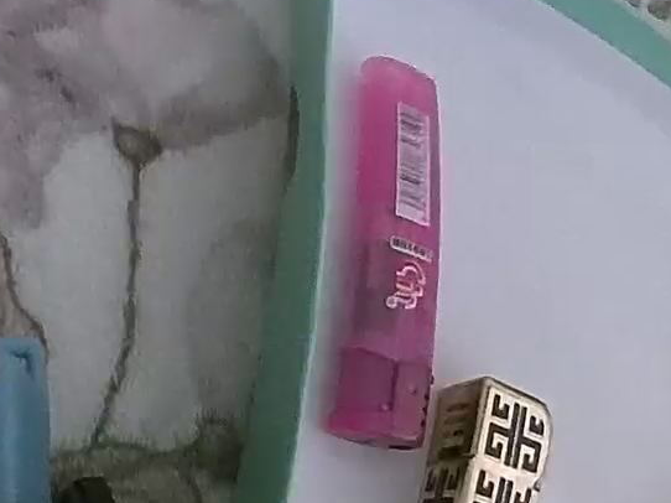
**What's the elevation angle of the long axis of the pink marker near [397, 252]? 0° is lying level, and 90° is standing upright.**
0 degrees

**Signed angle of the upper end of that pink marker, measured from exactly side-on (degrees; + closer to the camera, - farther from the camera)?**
-27

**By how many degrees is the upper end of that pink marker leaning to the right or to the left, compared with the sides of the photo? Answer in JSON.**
{"direction": "right", "degrees": 4}

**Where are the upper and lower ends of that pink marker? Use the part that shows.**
[399, 58] and [374, 445]

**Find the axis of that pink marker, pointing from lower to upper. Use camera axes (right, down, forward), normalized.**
x=0.10, y=-0.90, z=0.42

